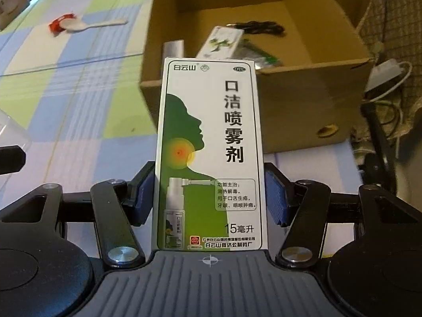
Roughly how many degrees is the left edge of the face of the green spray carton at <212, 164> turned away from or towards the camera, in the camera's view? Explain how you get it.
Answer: Normal (right, down, forward): x=0.06, y=-0.35, z=-0.94
Result: Towards by 4 deg.
